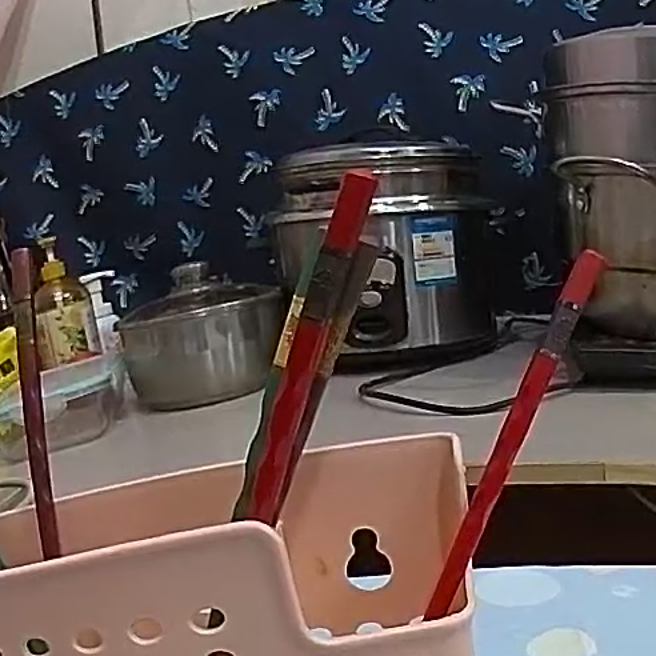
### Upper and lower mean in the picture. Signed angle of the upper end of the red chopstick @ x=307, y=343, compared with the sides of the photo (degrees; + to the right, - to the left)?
17

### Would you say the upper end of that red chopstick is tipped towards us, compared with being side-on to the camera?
yes

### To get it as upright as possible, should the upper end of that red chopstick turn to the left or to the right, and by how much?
turn it left by 24°

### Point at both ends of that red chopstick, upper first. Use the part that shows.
x=364, y=170 and x=259, y=521

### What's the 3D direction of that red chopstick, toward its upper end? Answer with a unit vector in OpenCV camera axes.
x=0.26, y=-0.95, z=-0.16

